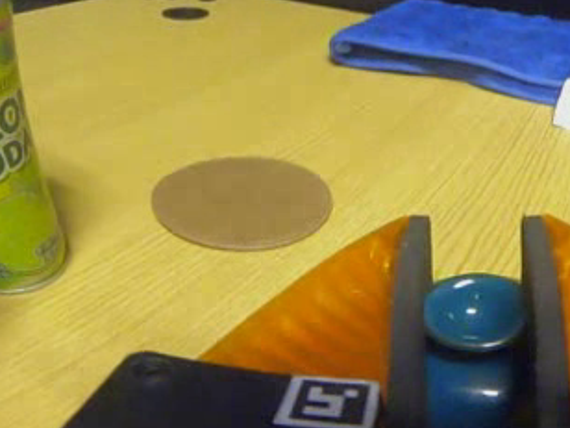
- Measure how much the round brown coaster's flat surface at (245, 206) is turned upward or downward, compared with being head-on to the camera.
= 56° up
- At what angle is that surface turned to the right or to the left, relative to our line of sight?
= 4° left
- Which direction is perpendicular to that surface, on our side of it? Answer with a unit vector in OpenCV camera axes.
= x=-0.02, y=-0.82, z=-0.57
